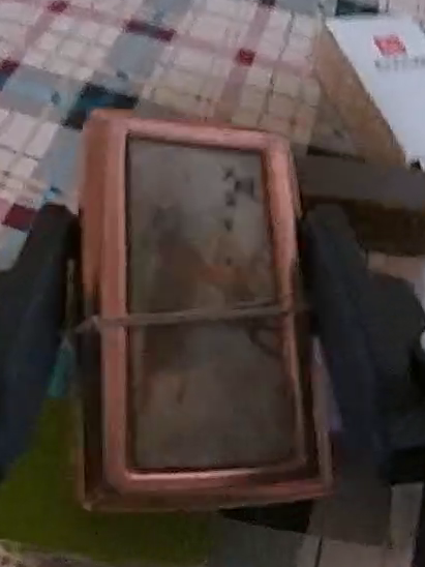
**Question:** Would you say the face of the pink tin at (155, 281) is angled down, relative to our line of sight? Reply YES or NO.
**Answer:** NO

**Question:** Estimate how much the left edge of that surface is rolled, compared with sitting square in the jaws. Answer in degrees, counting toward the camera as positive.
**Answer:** 14

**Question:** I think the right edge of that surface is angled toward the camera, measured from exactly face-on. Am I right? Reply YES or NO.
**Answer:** NO

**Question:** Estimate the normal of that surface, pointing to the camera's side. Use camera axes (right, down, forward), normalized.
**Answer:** [0.29, -0.29, -0.91]

